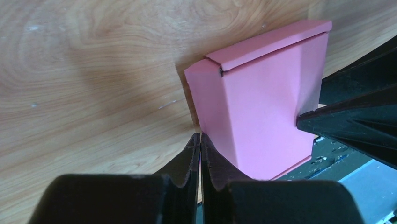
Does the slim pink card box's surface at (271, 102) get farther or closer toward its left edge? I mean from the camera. closer
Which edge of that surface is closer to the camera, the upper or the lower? the upper edge
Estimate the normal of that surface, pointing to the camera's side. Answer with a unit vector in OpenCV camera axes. (0.42, 0.42, -0.81)
